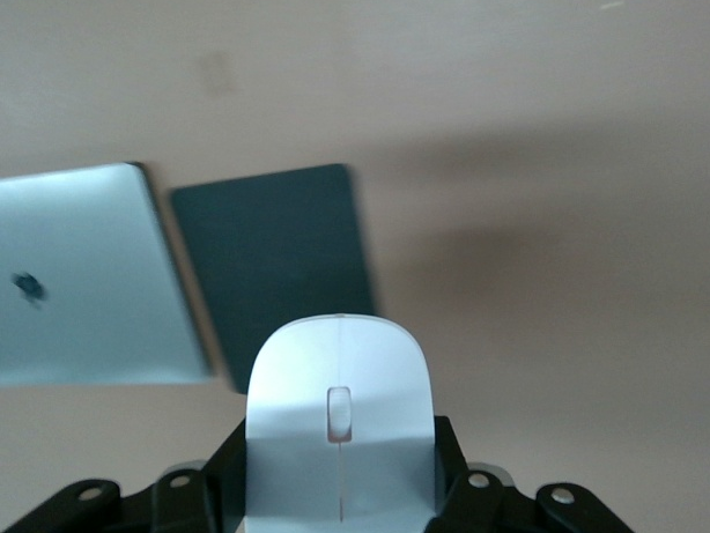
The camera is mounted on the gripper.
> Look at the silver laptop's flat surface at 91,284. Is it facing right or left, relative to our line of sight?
Left
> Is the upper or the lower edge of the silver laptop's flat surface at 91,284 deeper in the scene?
Lower
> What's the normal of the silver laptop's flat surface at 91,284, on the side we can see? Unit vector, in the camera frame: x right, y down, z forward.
x=-0.21, y=0.39, z=-0.90
